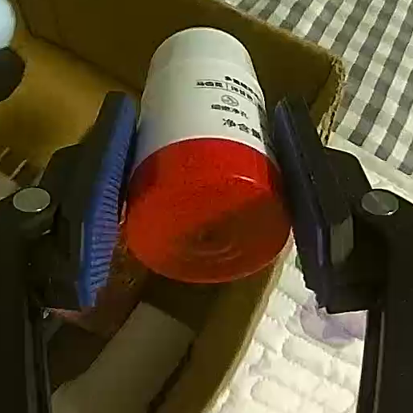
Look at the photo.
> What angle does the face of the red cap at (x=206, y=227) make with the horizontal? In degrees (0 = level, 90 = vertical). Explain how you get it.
Normal (right, down, forward): (0.02, 0.70, -0.72)
Up: (0.14, -0.32, -0.94)
Result: 63°
